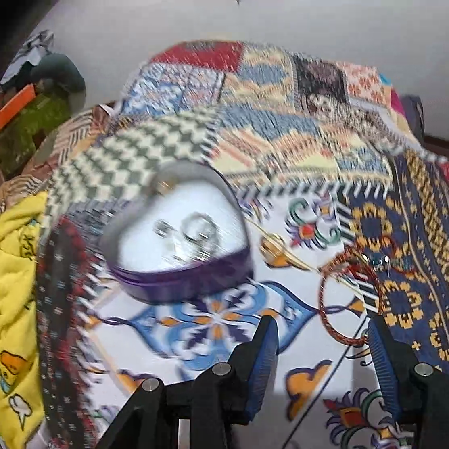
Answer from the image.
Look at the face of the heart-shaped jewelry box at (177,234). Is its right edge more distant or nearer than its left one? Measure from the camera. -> Nearer
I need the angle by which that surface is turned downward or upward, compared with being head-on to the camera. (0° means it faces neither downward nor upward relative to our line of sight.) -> 38 degrees up
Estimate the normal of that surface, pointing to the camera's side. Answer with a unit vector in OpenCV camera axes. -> (-0.08, -0.63, -0.77)
